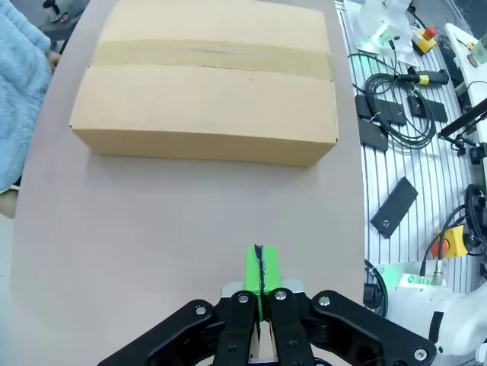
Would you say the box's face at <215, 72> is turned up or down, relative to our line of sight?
Up
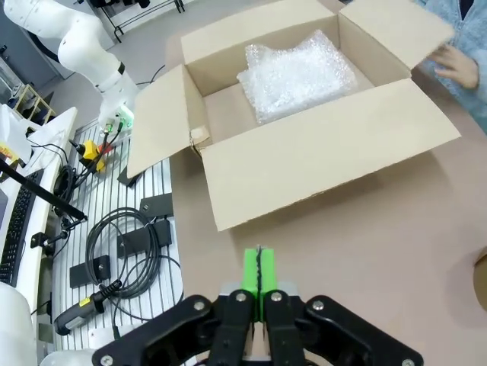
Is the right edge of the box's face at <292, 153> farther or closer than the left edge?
Closer
